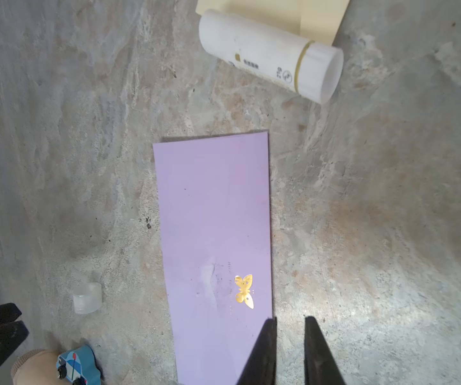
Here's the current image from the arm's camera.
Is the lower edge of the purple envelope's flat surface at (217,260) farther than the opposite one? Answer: Yes.
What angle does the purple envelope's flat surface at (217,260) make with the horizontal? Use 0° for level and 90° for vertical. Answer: 1°.
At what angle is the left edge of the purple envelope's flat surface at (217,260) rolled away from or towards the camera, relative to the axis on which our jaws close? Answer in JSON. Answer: {"direction": "away", "degrees": 25}
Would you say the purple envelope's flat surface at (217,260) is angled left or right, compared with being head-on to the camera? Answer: Left.
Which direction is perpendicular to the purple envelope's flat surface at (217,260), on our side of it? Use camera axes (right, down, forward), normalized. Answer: x=-0.63, y=0.07, z=-0.78
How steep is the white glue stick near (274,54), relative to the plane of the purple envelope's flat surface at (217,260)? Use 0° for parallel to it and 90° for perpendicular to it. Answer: 2°.
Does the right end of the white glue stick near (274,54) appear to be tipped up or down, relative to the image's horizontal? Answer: Down.
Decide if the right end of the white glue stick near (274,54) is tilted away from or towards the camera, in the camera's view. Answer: Towards.
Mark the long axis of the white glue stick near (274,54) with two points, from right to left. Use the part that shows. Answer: (338,81) and (199,24)
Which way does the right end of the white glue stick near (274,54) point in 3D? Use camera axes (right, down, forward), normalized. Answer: x=0.69, y=0.48, z=-0.54
